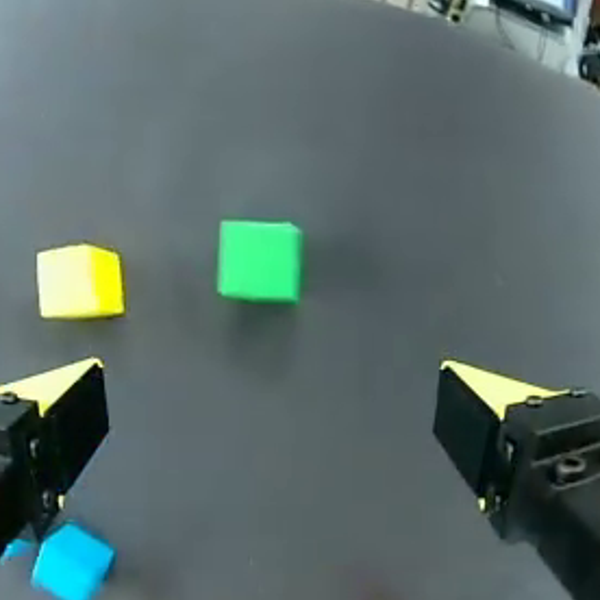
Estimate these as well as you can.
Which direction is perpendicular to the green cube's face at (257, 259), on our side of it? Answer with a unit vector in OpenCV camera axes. (-0.05, -0.05, -1.00)
